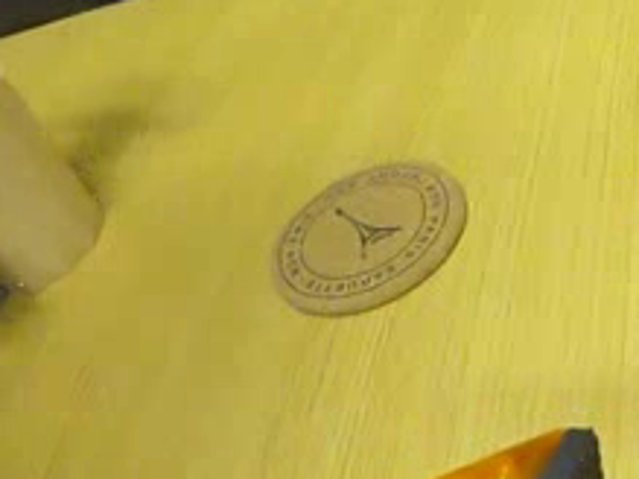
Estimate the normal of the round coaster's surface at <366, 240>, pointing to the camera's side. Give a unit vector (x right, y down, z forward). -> (-0.48, -0.65, -0.59)
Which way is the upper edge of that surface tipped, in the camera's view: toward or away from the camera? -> away
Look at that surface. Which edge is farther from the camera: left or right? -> left
